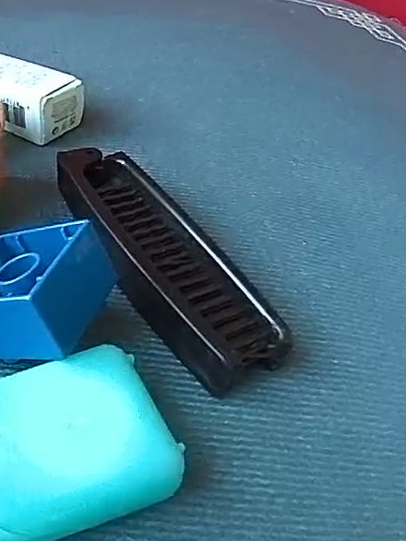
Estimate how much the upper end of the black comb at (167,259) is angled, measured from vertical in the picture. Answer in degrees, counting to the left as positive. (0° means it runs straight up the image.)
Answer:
39
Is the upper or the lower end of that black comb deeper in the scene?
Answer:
upper
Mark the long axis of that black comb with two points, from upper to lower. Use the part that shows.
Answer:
(68,145) and (258,381)
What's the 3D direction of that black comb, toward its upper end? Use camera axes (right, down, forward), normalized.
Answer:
[-0.53, -0.64, 0.55]
